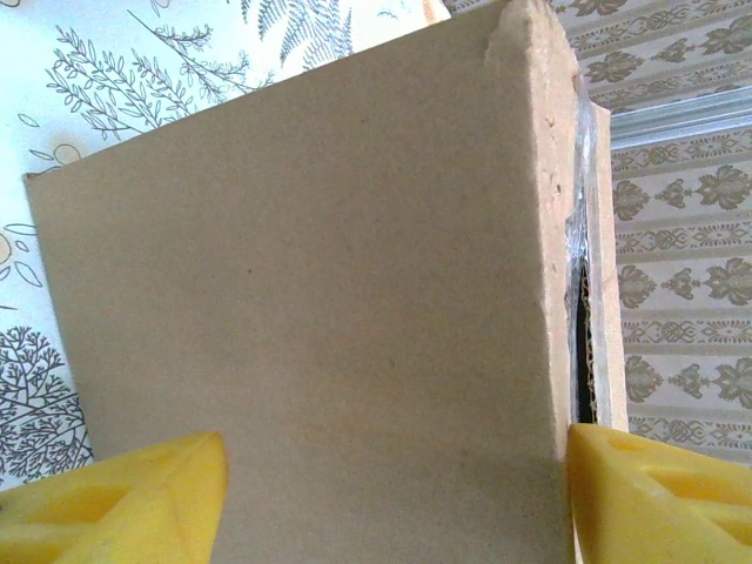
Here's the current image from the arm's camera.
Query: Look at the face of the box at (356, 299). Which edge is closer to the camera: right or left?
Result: Right
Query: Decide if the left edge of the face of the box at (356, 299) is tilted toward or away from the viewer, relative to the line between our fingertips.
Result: Away
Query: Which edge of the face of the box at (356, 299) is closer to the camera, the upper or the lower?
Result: Upper
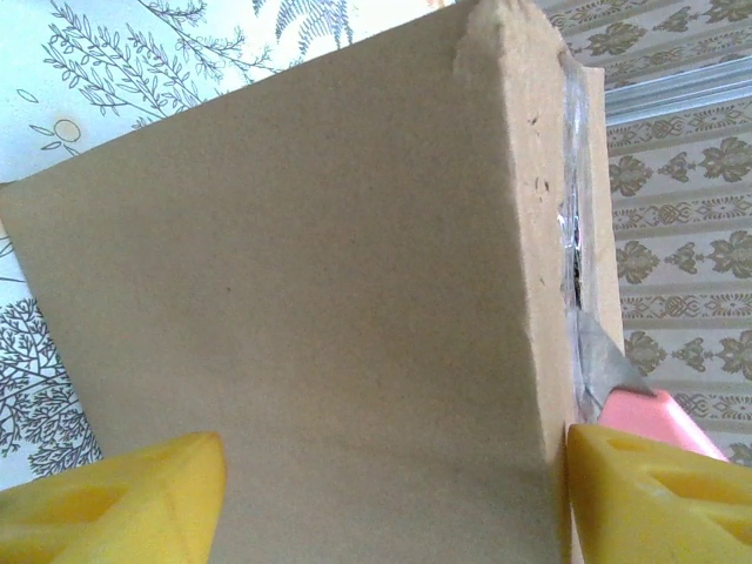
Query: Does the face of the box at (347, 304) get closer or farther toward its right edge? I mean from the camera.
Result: Closer
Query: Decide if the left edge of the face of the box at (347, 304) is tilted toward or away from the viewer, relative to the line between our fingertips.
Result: Away
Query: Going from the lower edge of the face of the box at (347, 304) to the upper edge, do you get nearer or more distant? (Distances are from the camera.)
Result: Nearer
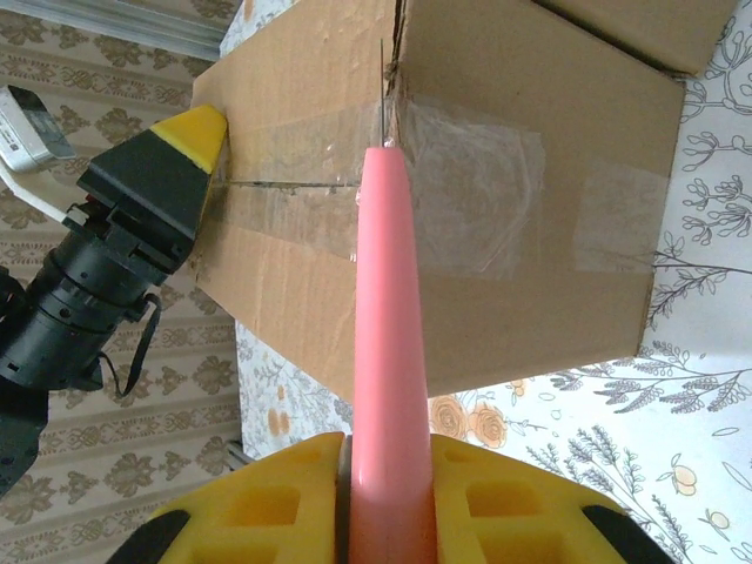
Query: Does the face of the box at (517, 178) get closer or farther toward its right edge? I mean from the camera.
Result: Farther
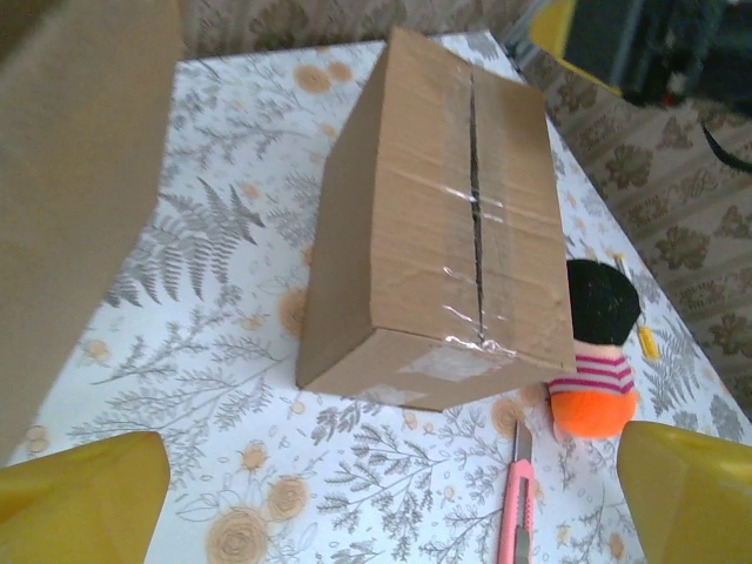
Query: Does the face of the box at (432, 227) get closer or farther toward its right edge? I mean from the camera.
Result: Farther
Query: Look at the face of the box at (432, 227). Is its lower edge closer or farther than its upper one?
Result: Closer
